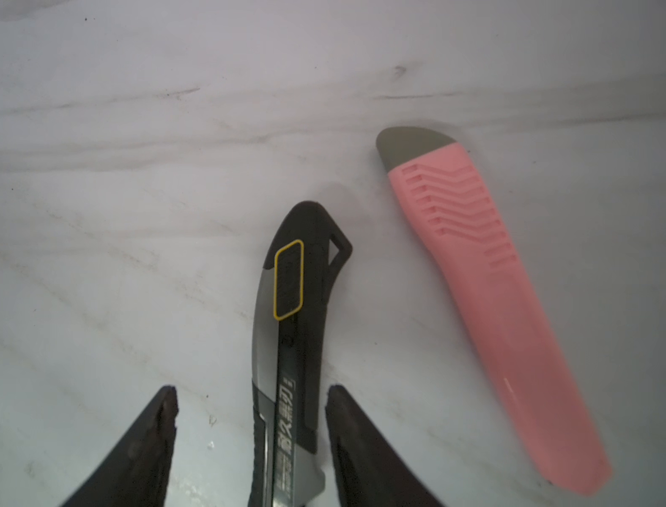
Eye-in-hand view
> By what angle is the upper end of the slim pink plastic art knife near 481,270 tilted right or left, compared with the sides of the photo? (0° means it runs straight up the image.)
27° left.
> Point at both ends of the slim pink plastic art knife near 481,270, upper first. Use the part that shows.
405,116 and 594,494
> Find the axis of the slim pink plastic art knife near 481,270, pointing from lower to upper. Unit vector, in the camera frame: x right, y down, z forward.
[-0.40, -0.92, -0.01]
